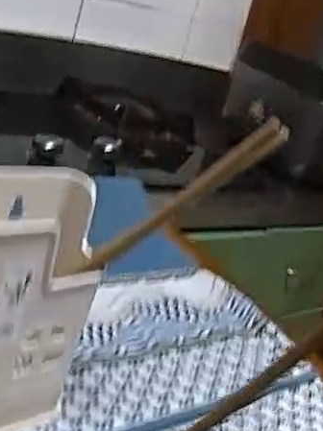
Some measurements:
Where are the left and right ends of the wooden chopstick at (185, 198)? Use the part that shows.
(83, 270) and (286, 126)

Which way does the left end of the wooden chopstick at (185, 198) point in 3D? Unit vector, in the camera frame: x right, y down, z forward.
x=-0.80, y=0.56, z=0.20

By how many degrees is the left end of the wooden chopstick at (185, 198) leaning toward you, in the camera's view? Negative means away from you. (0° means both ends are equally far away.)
-9

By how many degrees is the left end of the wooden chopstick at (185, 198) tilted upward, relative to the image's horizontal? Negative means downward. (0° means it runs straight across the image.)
-35

